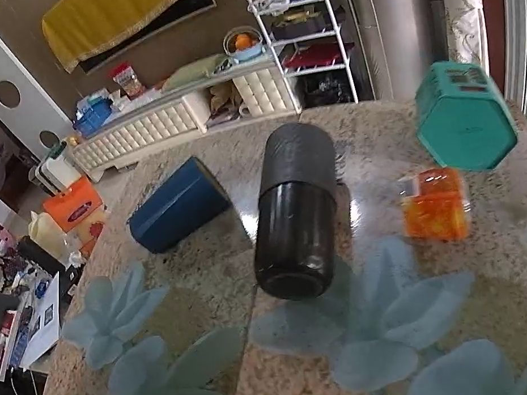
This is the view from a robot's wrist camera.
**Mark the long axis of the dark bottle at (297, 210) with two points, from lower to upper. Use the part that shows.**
(294, 298) and (300, 123)

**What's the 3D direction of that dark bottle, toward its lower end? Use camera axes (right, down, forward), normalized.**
(-0.07, 0.81, -0.59)

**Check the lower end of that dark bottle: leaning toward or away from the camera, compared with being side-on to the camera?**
Toward.

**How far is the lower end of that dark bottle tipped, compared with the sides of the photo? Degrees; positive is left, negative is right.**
2

